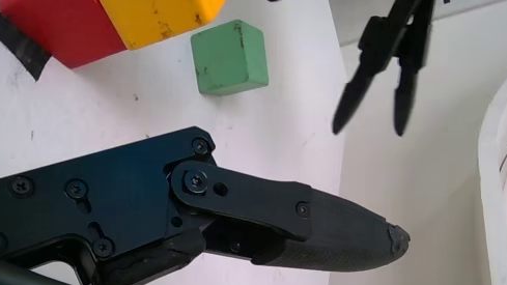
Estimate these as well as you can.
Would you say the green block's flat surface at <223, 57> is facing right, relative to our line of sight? No.
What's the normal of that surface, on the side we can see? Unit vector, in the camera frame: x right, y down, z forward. x=-0.36, y=0.06, z=-0.93
